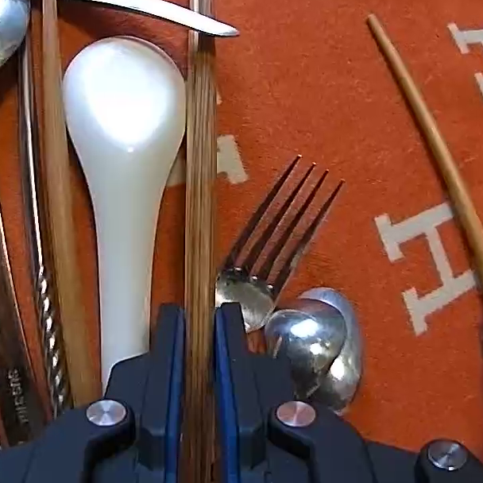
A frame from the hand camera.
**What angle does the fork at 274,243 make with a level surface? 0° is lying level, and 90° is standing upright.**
2 deg

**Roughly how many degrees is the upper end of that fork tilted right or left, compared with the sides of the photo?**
28 deg right

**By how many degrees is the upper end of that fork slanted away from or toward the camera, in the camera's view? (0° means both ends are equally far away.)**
22 deg away

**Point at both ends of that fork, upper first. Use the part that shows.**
315,163 and 230,323

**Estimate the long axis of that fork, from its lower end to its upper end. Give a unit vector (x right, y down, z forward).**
[0.46, -0.82, 0.34]

